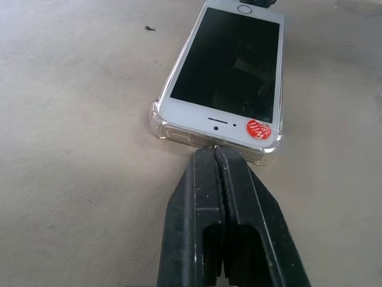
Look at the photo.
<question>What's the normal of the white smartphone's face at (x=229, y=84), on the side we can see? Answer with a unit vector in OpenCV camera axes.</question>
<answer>(0.10, -0.50, -0.86)</answer>
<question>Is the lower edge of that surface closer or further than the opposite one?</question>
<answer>closer</answer>
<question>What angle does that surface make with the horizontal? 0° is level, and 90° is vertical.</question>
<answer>6°</answer>
